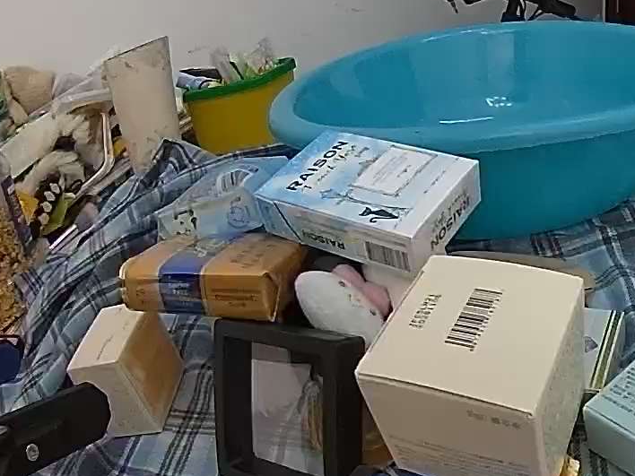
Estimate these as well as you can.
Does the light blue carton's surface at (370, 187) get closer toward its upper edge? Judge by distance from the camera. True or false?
false
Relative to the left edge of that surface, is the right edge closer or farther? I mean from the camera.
closer
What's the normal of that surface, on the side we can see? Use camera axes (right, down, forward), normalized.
[-0.26, -0.75, -0.61]
